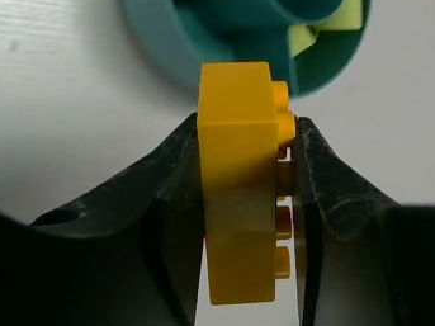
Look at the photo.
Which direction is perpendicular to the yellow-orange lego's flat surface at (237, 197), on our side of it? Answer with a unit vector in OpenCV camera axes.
x=-0.01, y=0.54, z=-0.84
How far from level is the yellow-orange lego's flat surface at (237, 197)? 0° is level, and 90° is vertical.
36 deg
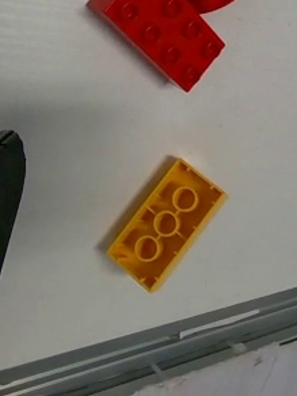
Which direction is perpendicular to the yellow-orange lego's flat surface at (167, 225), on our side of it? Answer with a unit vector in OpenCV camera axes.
x=-0.32, y=-0.11, z=-0.94
